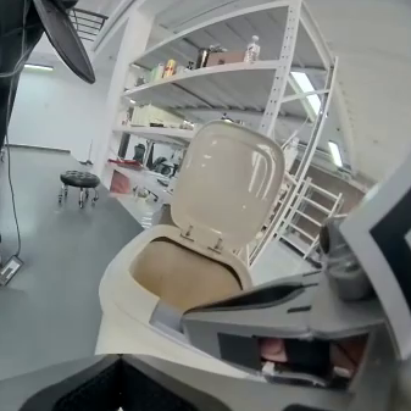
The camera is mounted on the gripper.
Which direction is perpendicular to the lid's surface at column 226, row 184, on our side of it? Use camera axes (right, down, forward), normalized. (0.10, 0.09, -0.99)
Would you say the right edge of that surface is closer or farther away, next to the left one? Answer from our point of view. farther away
